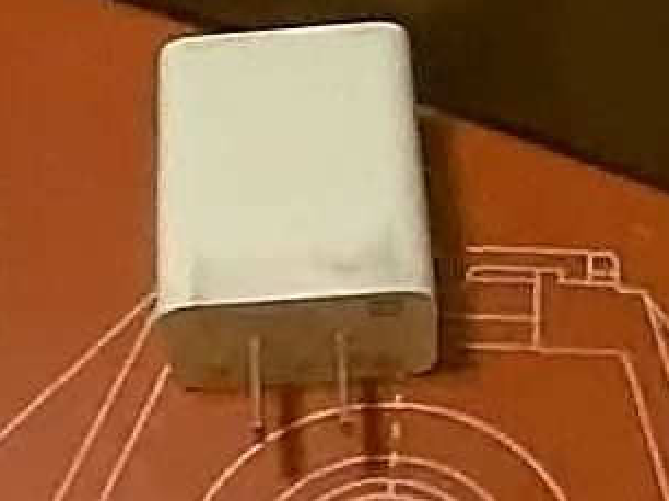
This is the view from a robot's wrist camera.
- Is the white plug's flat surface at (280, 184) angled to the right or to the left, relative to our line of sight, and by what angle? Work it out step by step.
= Normal (right, down, forward): [-0.07, -0.51, -0.86]
Result: To the left by 7°
